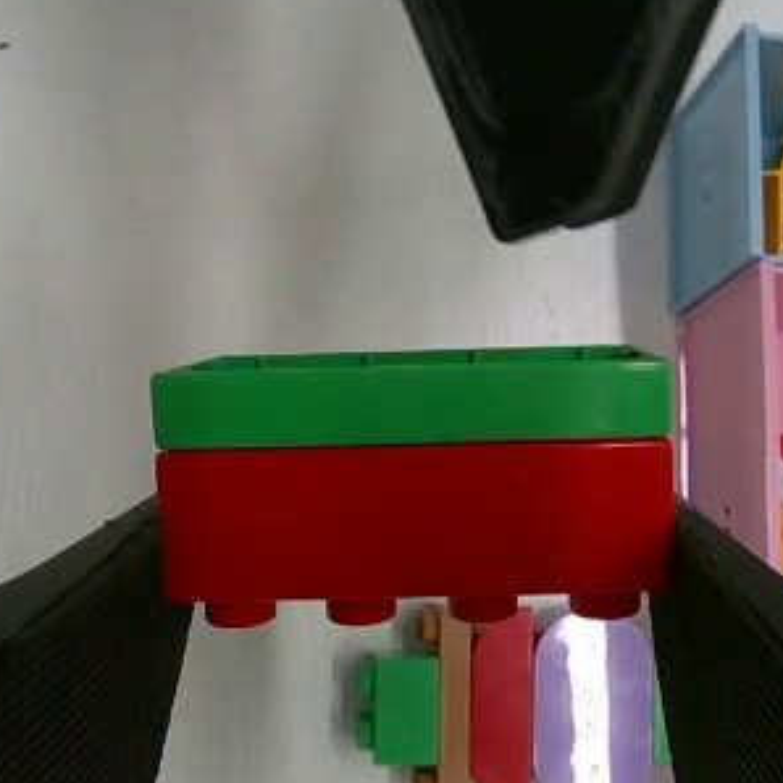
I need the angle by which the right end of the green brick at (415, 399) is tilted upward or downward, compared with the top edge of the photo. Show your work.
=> Ends: right (671, 393); left (153, 405)
Result: 1 deg upward
